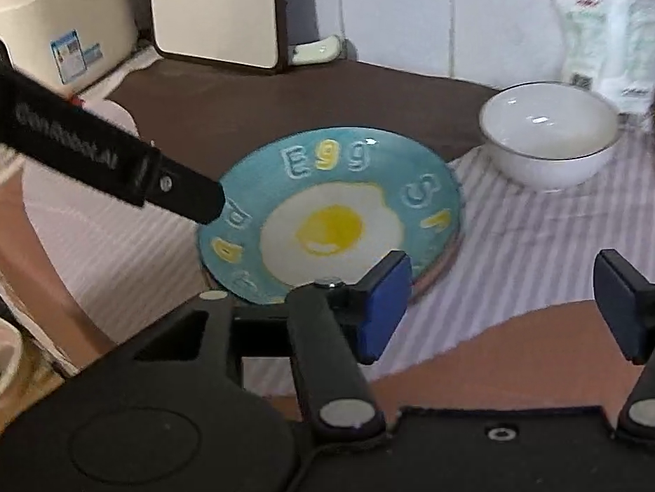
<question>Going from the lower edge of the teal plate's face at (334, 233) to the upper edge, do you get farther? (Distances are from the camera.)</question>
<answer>Yes.</answer>
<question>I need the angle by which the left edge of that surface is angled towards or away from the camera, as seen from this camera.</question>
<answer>Away by 14°.</answer>
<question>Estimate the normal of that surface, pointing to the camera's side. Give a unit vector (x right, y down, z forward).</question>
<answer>[-0.18, -0.68, -0.71]</answer>
